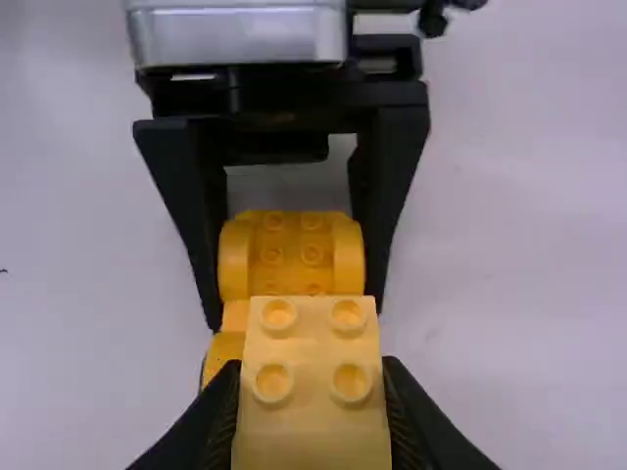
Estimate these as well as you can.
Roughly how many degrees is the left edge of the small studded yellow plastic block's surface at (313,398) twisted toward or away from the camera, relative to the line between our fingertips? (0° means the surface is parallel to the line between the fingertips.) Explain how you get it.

Normal (right, down, forward): x=0.01, y=-0.63, z=-0.78
Line between the fingertips: x=1.00, y=-0.01, z=-0.01
Result: Toward by 1 degree

